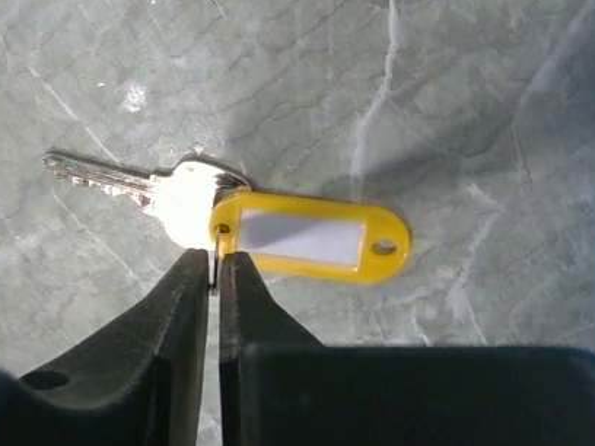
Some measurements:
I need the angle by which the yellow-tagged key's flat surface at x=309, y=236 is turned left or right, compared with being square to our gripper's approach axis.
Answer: left by 9°
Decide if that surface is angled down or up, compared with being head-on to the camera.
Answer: down
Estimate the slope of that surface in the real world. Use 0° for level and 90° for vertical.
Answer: 3°
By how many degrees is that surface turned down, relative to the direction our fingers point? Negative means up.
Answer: -18
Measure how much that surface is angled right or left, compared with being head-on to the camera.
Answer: left by 4°
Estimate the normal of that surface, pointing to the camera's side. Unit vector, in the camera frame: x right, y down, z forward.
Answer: x=-0.08, y=0.57, z=-0.82
